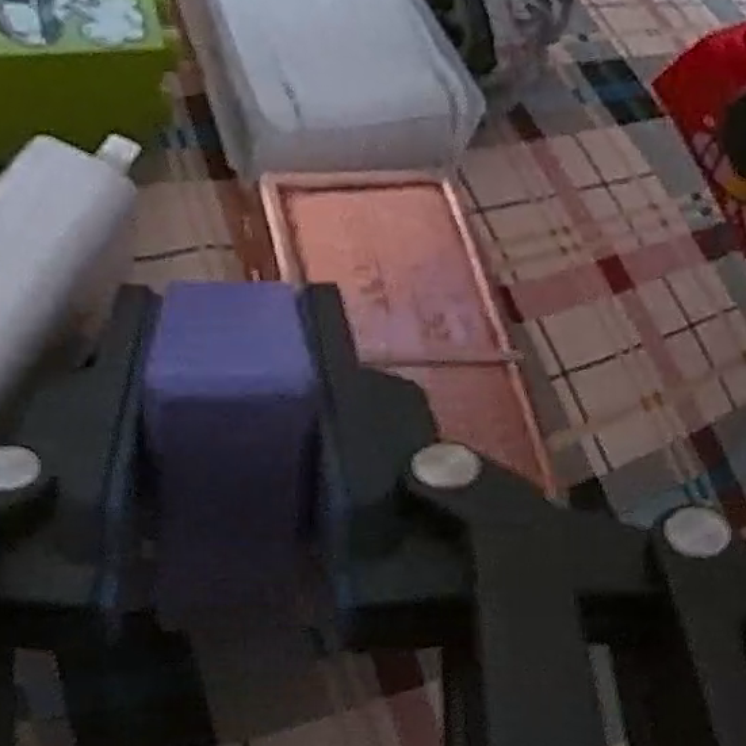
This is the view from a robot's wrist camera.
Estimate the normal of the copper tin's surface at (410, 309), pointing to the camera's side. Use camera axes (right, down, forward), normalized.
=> [0.29, -0.41, -0.86]
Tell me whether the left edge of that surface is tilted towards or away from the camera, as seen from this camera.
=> towards the camera
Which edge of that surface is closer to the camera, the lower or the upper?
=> the lower edge
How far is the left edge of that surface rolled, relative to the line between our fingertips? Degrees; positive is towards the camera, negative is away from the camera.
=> 8
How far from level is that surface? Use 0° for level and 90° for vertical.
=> 1 degree
